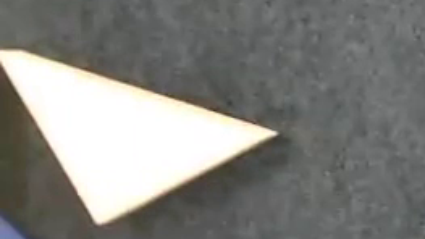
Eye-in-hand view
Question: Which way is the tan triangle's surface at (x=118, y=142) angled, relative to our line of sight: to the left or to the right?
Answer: To the left.

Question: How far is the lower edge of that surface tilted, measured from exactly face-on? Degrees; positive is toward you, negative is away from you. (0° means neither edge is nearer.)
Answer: -3

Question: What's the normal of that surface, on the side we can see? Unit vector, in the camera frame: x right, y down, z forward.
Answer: [-0.36, 0.02, -0.93]

